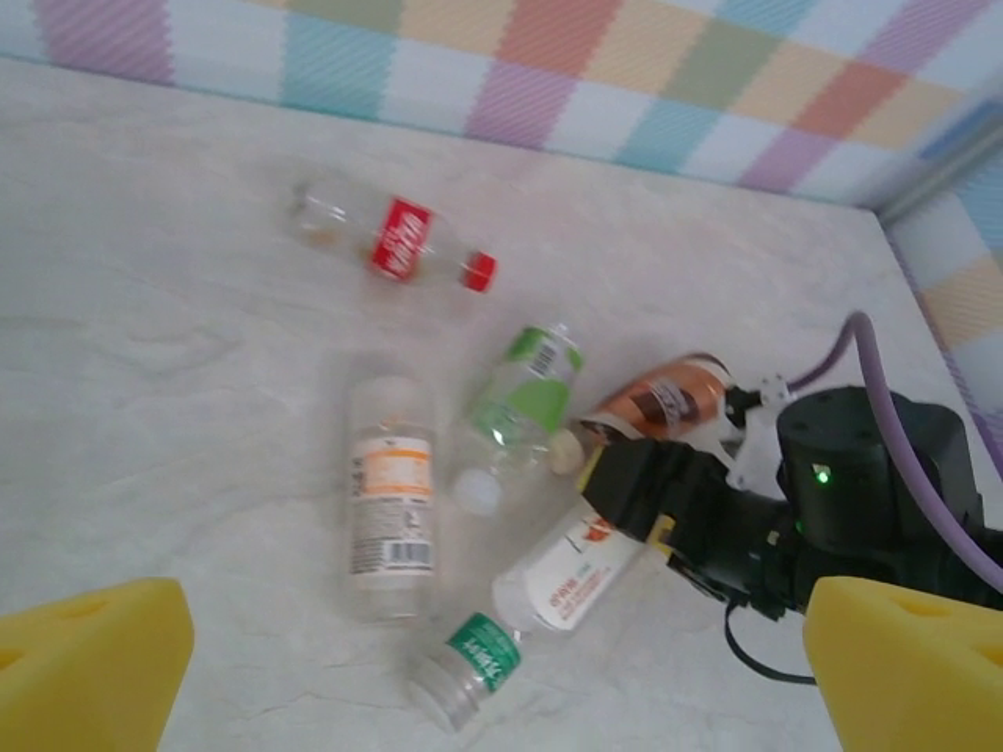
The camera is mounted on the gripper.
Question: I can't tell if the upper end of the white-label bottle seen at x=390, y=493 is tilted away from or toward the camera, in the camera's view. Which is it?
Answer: Away

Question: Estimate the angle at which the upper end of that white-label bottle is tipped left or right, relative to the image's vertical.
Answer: 0°

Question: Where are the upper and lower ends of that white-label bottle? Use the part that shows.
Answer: x=391, y=376 and x=390, y=618

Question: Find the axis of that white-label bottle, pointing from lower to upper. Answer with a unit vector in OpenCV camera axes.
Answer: (-0.07, -0.90, 0.44)

